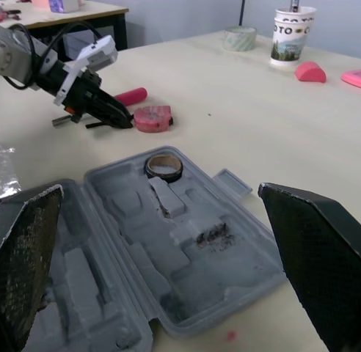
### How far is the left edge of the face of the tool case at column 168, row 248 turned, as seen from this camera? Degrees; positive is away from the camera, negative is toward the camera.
-3

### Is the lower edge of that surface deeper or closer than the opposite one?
Closer

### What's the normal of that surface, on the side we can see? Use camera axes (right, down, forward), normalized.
x=0.06, y=-0.78, z=-0.63

